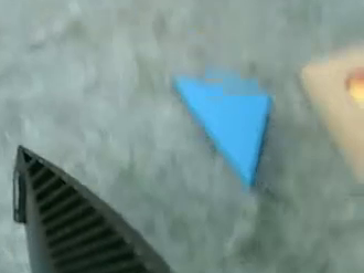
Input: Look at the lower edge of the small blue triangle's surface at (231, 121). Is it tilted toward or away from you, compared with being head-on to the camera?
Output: Toward
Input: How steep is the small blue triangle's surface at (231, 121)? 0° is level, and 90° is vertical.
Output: 7 degrees
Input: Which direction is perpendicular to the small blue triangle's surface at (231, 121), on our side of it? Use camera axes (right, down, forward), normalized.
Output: x=-0.07, y=-0.31, z=-0.95
